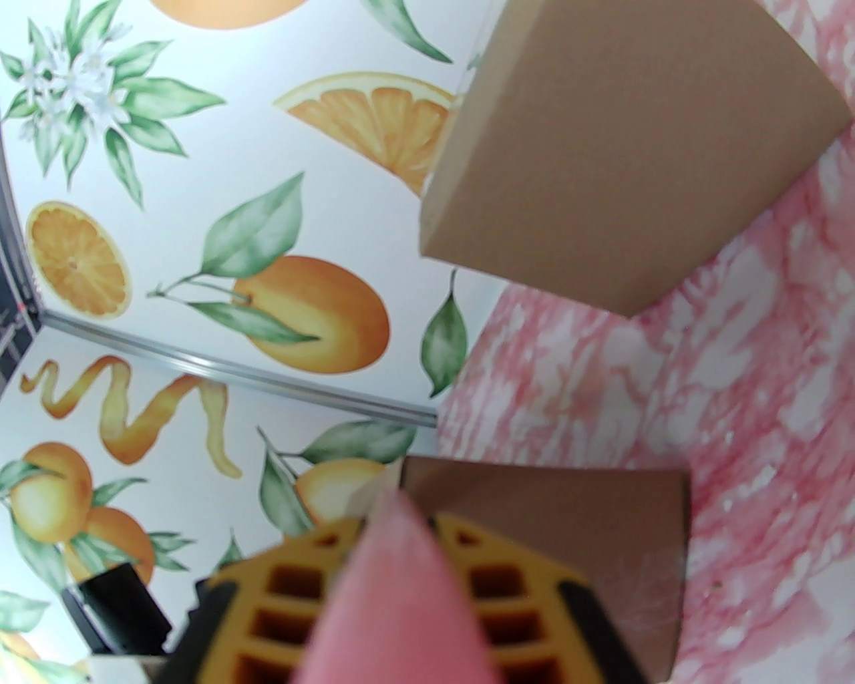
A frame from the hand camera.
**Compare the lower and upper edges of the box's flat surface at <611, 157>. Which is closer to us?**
upper

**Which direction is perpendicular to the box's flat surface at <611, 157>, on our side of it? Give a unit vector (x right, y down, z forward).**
(-0.13, 0.89, -0.43)

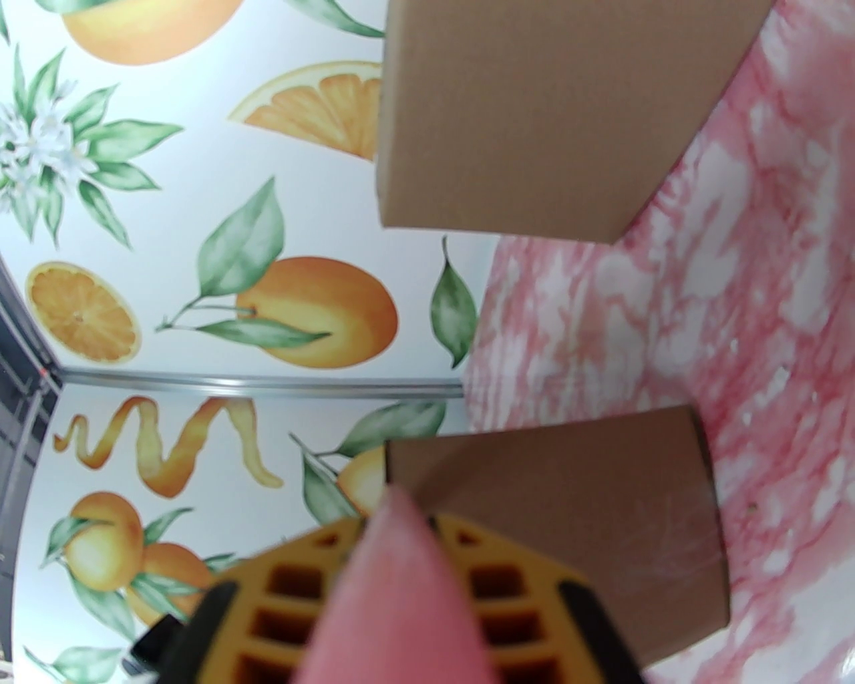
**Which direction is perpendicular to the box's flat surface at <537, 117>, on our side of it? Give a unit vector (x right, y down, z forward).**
(0.04, 0.93, -0.37)

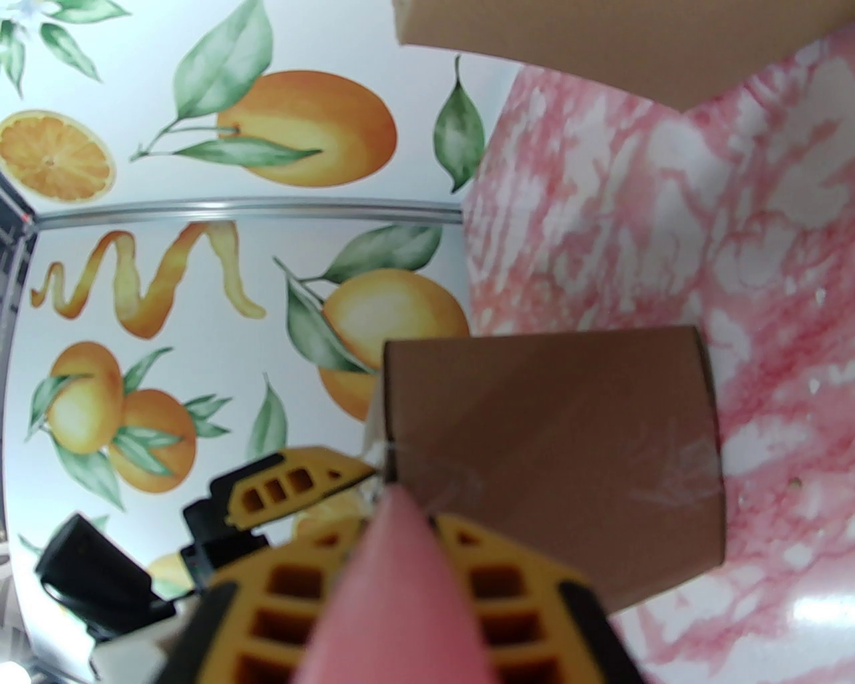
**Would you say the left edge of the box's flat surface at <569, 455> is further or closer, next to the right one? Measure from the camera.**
closer

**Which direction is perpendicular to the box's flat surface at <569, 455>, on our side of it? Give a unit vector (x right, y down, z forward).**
(0.17, -0.34, -0.92)

